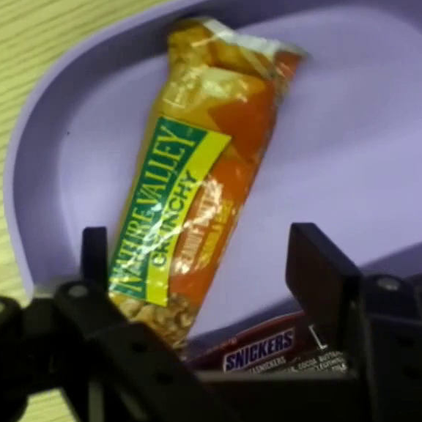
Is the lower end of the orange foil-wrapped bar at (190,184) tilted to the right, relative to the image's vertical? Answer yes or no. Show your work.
Ends: lower (145,338); upper (236,24)
Result: No
